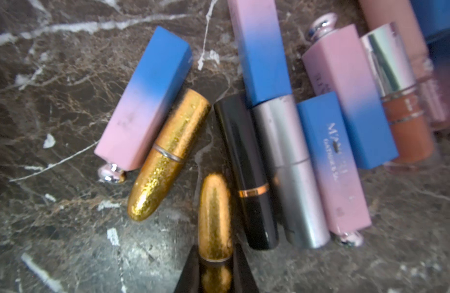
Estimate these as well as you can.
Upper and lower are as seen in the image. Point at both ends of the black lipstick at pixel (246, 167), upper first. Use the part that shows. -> (230, 95) and (265, 250)
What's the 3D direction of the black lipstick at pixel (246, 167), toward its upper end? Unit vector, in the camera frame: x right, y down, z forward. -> x=-0.24, y=-0.97, z=-0.03
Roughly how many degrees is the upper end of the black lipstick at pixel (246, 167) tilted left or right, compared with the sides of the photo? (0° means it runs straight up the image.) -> left by 13 deg
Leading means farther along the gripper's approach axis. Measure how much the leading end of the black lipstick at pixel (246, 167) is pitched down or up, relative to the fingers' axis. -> up by 64 deg
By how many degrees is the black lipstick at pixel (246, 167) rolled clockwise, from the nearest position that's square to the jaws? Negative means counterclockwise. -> -16
